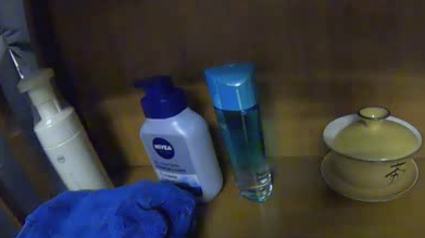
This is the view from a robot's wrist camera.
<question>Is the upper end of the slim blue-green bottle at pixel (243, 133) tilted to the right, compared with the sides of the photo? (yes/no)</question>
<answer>no</answer>
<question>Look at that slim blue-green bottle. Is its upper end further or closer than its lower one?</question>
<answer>closer</answer>
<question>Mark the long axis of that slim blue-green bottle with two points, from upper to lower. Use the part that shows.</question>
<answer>(227, 64) and (261, 201)</answer>
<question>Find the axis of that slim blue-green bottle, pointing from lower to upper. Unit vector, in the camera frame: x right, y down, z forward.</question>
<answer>[-0.24, -0.83, -0.50]</answer>
